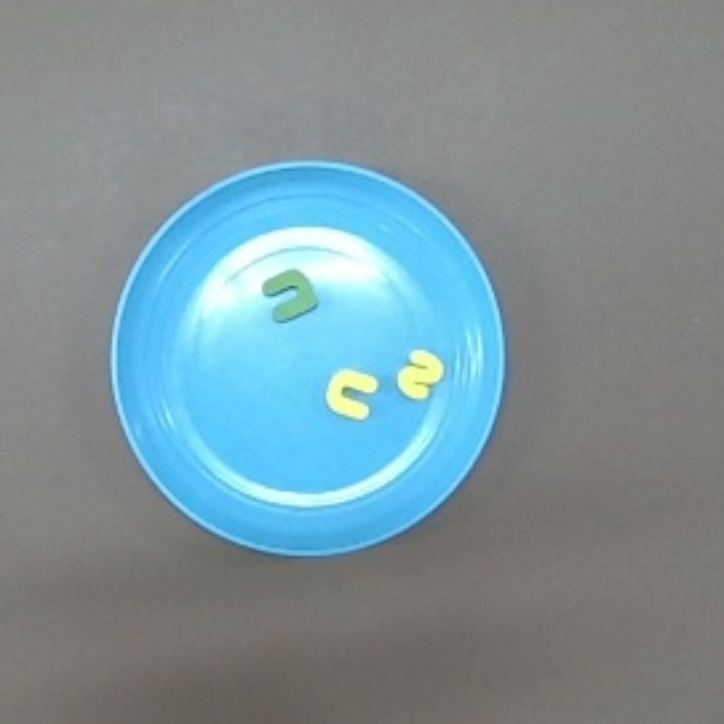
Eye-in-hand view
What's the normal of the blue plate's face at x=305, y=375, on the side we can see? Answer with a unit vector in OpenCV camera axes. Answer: x=0.09, y=0.04, z=-1.00
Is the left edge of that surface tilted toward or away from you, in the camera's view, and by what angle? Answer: toward by 2 degrees
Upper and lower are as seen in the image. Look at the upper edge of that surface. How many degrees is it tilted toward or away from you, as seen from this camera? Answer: toward by 3 degrees
